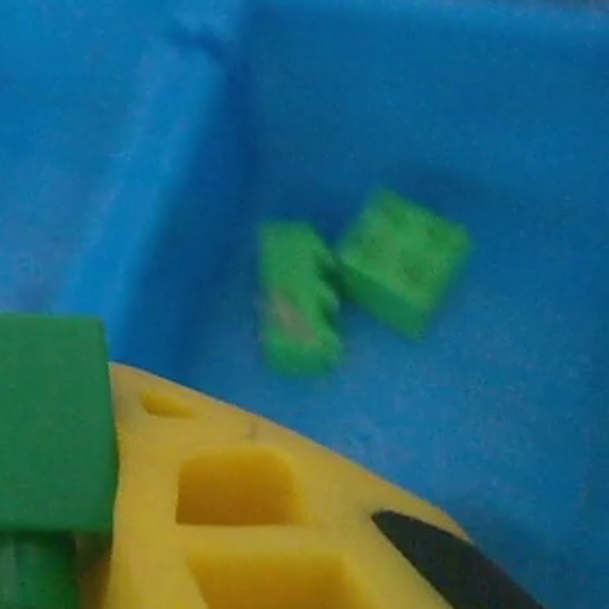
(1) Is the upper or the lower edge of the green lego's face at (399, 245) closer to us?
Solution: lower
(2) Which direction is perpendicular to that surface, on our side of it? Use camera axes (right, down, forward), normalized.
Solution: x=-0.04, y=-0.29, z=-0.95
